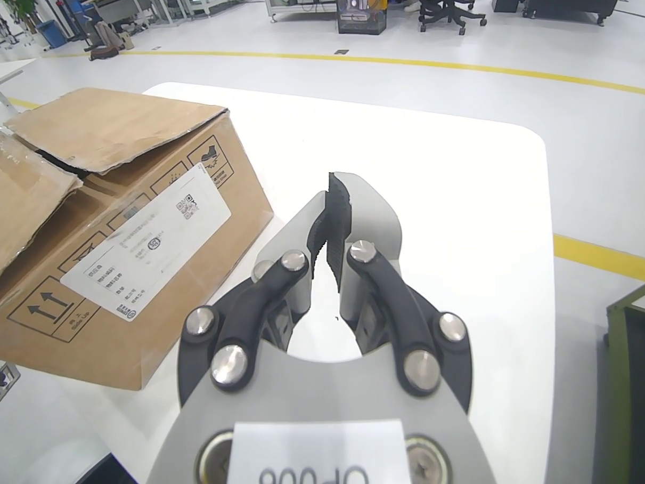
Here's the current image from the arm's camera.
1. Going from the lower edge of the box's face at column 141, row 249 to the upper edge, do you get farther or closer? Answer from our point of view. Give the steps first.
Normal (right, down, forward): (0.86, 0.35, -0.38)
Result: Closer
